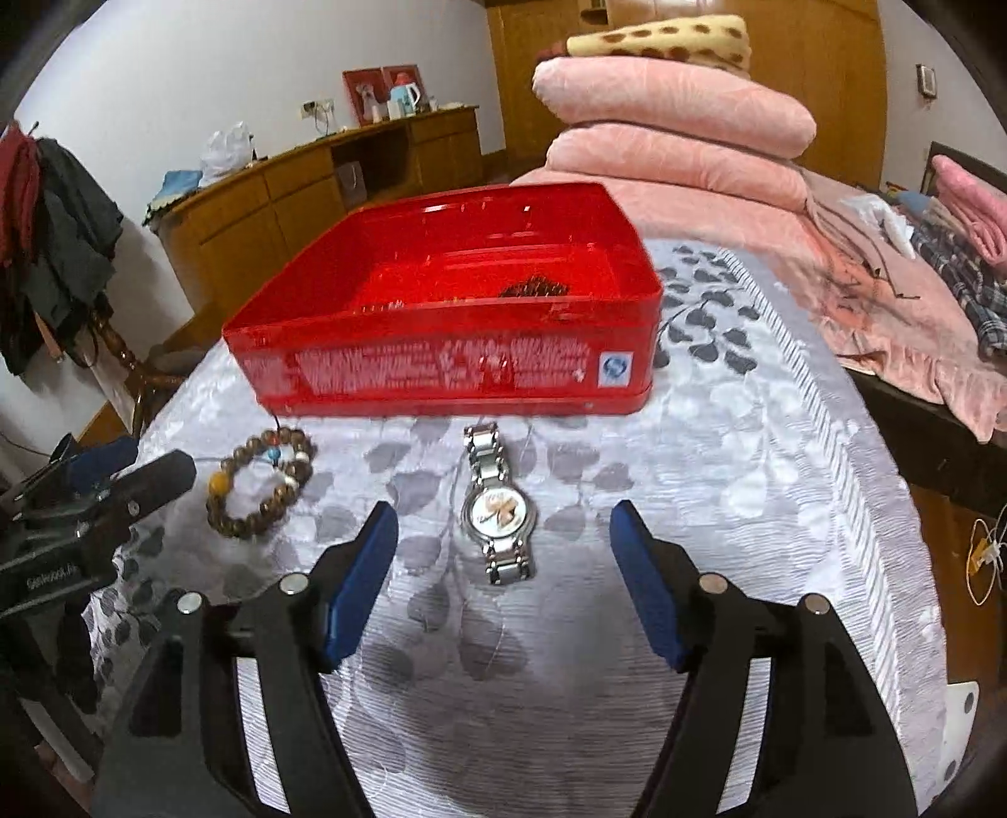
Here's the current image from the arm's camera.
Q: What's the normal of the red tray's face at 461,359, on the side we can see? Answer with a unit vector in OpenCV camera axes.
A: (-0.09, 0.70, -0.70)
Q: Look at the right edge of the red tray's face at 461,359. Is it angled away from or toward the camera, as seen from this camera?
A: toward the camera
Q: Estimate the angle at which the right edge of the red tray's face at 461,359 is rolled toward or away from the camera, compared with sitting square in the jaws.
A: 5 deg toward the camera
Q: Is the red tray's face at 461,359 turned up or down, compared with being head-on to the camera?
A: down
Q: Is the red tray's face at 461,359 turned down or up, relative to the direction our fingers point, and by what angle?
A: 31 deg down
